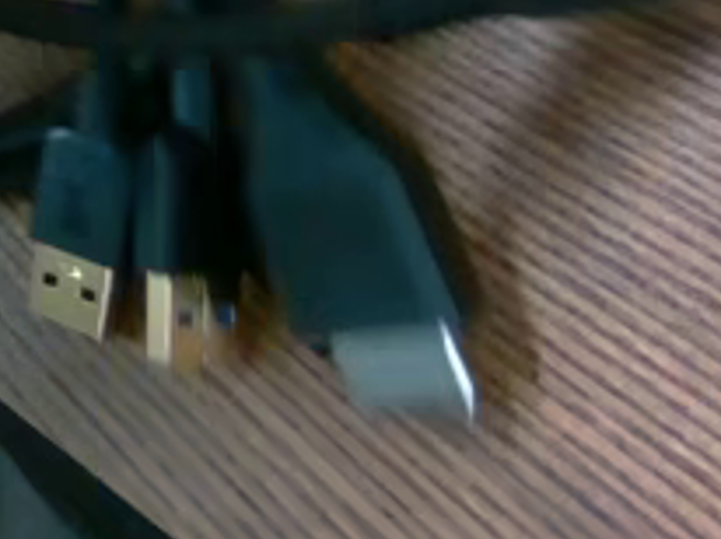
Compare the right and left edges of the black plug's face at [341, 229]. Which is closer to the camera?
the right edge

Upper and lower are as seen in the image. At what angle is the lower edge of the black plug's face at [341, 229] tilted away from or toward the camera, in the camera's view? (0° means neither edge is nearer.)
away from the camera by 1 degree

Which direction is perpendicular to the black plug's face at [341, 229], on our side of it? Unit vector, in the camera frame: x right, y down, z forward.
[-0.24, 0.03, -0.97]

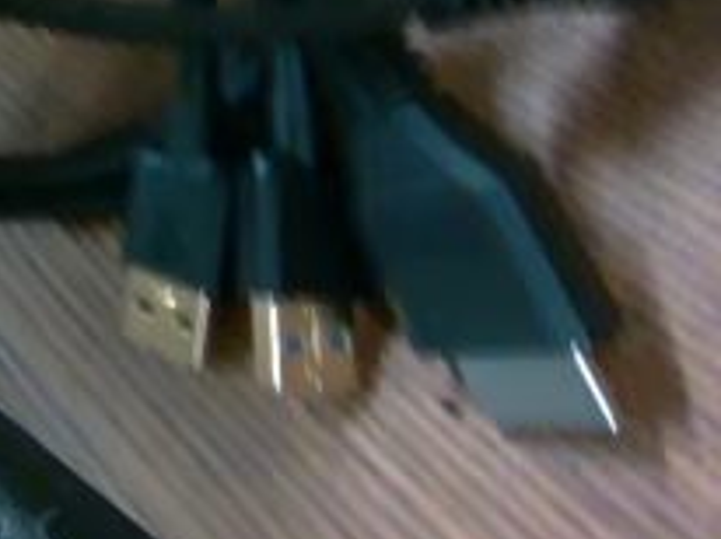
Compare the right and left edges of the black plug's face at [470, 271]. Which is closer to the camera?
the right edge

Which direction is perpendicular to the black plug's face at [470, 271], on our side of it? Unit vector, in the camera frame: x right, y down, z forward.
[-0.41, 0.18, -0.89]

